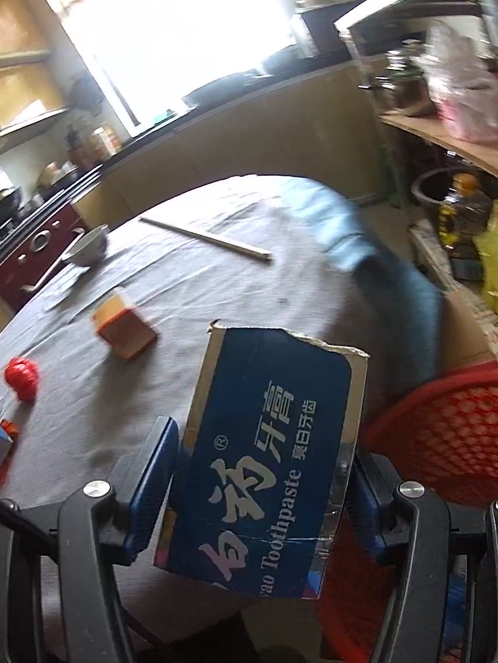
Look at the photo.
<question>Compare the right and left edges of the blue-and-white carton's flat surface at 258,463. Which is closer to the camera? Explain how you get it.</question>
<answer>Normal (right, down, forward): [-0.24, -0.37, -0.90]
Result: Right.</answer>
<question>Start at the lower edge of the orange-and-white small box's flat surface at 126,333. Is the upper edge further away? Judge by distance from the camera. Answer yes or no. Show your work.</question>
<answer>Normal (right, down, forward): [0.47, 0.36, -0.80]
Result: No.</answer>
